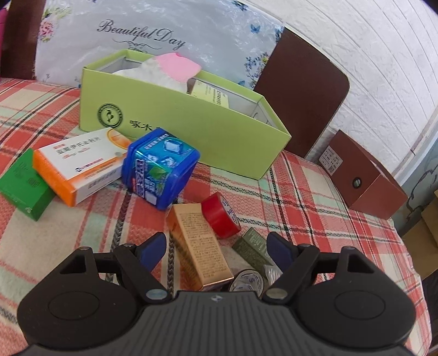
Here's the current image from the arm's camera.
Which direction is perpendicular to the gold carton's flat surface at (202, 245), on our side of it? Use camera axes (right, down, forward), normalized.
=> (0.42, -0.68, -0.60)
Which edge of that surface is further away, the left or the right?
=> the right edge
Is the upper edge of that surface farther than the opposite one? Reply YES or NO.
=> YES
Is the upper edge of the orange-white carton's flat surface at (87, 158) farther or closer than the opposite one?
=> farther
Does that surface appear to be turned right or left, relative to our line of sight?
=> right
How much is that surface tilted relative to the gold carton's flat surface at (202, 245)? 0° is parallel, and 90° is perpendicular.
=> 12°
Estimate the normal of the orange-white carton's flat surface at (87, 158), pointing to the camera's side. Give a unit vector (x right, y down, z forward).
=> (0.52, -0.74, -0.42)
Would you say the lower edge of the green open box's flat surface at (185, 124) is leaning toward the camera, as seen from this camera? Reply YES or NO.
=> NO
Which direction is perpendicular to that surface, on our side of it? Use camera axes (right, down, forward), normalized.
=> (0.05, 0.70, -0.71)
